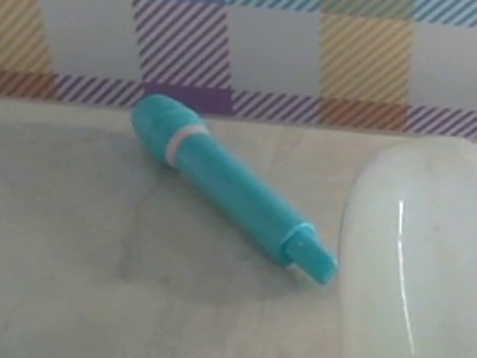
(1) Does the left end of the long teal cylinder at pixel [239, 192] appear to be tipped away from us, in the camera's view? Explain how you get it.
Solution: Ends: left [140, 100]; right [332, 279]
Axis, right to left (right, down, forward): x=-0.53, y=-0.50, z=0.69
Result: yep
